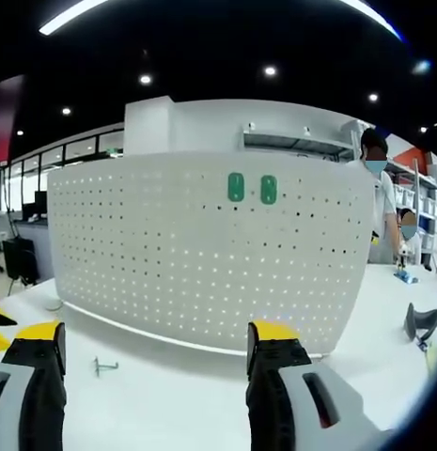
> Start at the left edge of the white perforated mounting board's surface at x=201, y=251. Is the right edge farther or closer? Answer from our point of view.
Closer.
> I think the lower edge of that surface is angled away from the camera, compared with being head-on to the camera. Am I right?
Yes.
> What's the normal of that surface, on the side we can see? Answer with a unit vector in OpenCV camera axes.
[-0.11, 0.13, -0.99]
